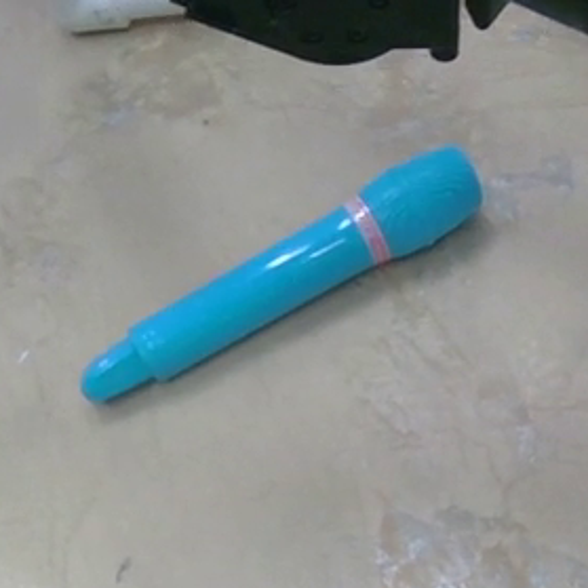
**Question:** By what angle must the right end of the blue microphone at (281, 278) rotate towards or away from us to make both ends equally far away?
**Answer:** Turn it 1° towards us

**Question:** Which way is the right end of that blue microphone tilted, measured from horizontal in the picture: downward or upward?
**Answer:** Upward

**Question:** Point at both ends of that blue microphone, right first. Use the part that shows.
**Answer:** (473, 169) and (83, 392)

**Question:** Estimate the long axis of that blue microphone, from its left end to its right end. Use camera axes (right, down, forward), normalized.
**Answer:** [0.86, -0.51, 0.01]

